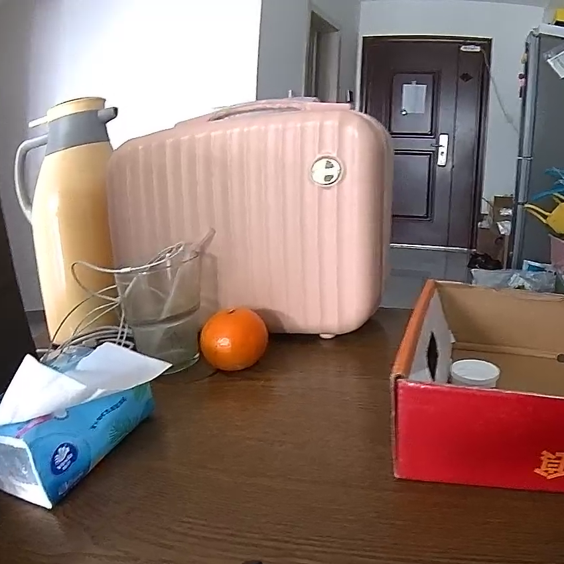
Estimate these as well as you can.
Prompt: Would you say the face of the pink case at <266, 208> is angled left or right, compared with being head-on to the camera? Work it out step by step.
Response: Normal (right, down, forward): [-0.30, 0.27, -0.92]
Result: Left

